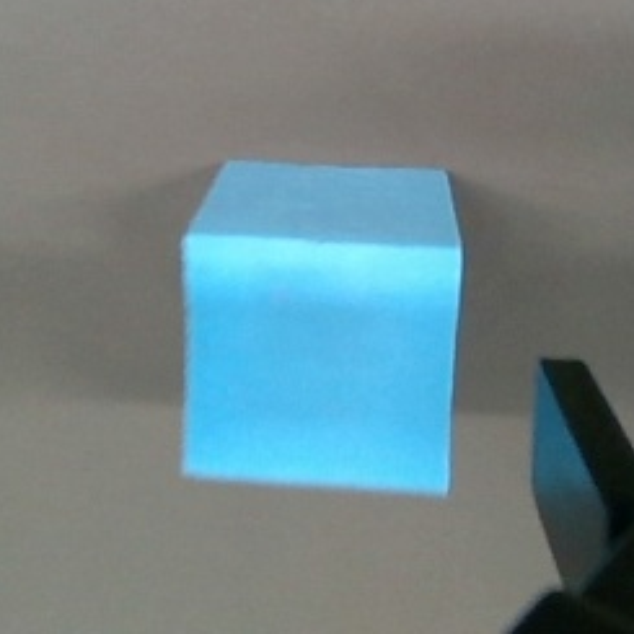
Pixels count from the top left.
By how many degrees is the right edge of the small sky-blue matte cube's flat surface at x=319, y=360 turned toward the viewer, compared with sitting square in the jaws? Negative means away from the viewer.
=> 6
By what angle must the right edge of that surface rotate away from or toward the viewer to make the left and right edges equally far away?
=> turn it 6° away from the viewer
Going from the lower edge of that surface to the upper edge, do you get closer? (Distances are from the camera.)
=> yes
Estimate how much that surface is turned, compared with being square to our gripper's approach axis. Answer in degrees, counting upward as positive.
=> 0
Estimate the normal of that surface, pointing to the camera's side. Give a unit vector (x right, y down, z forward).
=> (-0.09, 0.40, -0.91)
